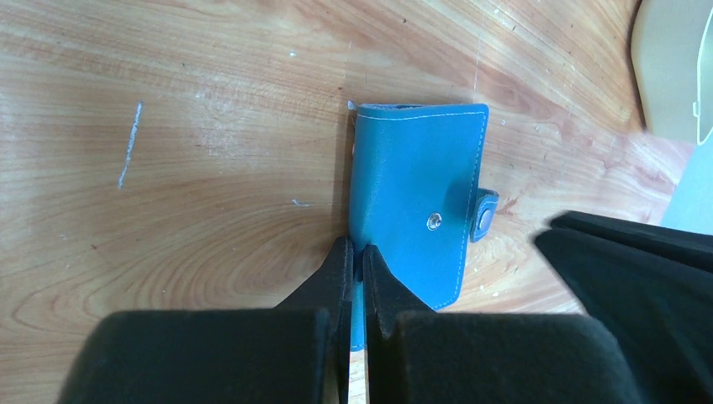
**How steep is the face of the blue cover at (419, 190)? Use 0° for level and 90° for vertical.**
1 degree

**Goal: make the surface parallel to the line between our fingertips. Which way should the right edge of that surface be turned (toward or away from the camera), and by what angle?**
Turn it toward the camera by 38 degrees

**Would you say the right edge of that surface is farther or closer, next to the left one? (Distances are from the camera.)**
Farther

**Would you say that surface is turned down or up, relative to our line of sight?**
Down

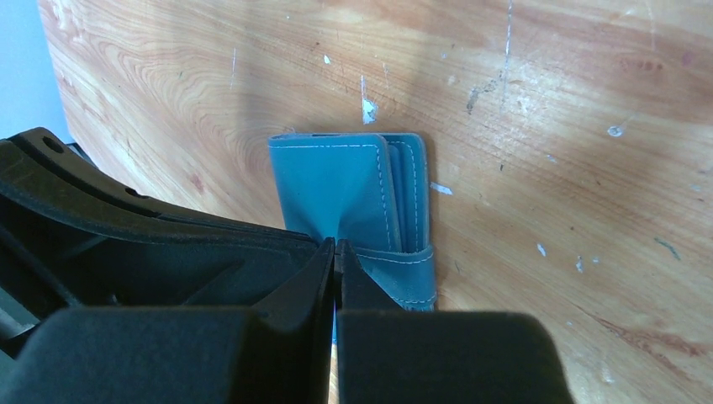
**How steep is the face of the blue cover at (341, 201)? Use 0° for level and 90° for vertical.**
3 degrees

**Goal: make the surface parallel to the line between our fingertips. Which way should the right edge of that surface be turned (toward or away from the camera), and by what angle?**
Turn it away from the camera by 38 degrees

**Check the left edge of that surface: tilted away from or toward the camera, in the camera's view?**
Away from the camera

